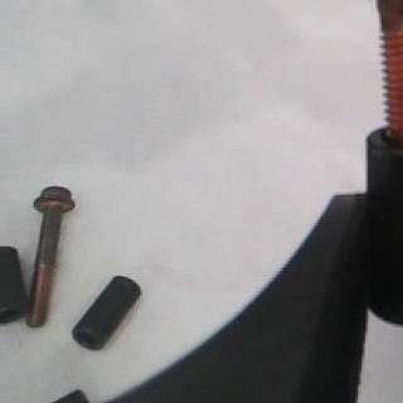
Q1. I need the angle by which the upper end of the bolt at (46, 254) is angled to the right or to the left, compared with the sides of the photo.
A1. To the right by 9 deg

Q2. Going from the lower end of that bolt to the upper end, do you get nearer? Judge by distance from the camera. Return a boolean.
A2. False

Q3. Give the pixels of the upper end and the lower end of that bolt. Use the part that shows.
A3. (58, 186) and (35, 326)

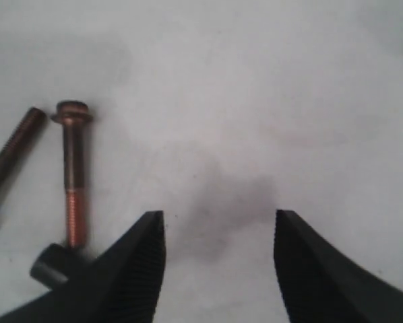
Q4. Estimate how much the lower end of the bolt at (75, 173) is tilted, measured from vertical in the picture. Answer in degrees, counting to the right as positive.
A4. 2

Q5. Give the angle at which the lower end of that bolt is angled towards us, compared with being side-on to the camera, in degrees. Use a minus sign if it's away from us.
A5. 5

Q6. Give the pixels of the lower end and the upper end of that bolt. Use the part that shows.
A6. (76, 248) and (72, 101)

